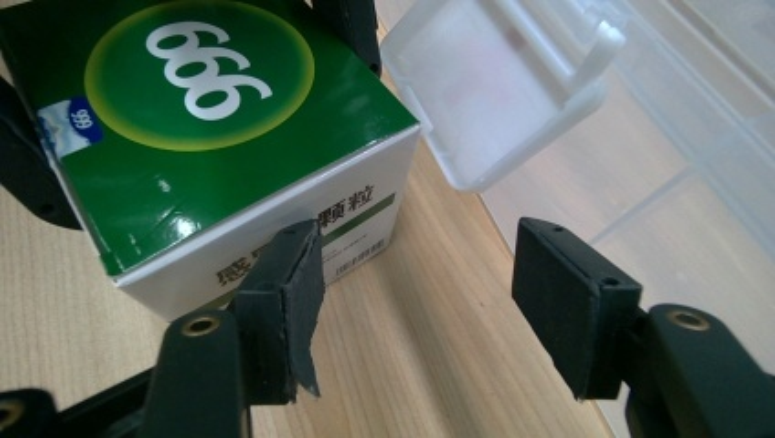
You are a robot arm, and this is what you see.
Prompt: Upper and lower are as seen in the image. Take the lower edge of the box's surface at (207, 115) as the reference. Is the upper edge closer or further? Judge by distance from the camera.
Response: further

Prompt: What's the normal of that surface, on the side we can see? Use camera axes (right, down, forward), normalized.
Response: [0.11, -0.49, -0.87]

